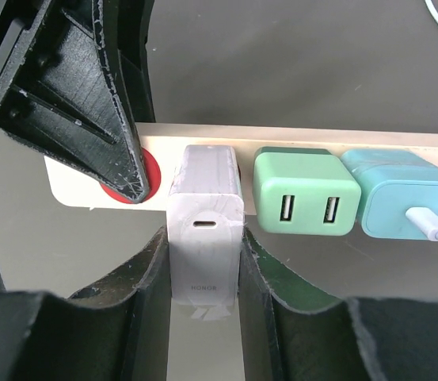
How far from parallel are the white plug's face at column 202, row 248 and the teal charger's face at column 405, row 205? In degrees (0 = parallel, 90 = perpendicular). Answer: 3 degrees
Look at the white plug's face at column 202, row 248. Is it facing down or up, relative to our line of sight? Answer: down
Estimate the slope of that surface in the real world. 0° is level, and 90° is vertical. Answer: 26 degrees
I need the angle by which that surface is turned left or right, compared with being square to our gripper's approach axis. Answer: left by 1 degree
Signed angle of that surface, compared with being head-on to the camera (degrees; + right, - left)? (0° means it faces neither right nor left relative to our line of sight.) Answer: -3
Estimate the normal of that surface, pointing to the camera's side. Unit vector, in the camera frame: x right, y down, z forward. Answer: x=0.00, y=0.39, z=-0.92
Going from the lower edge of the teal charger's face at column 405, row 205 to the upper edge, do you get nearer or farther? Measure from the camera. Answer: nearer
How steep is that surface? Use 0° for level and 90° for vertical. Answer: 24 degrees
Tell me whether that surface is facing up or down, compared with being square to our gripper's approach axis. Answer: up
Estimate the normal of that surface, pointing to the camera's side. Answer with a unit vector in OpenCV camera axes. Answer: x=-0.05, y=0.38, z=-0.93
